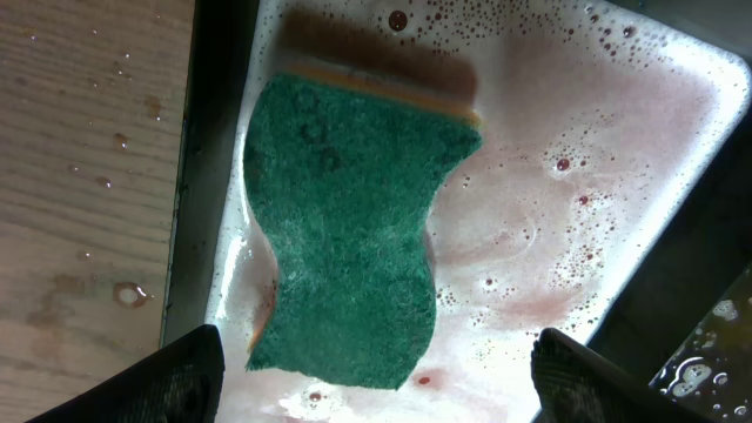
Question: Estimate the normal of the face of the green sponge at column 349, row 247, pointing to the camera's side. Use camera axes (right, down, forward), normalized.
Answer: x=-0.01, y=0.41, z=-0.91

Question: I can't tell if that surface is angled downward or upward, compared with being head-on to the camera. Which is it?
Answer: down

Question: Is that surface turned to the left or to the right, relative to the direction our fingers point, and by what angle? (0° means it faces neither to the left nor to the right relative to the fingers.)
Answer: 0°

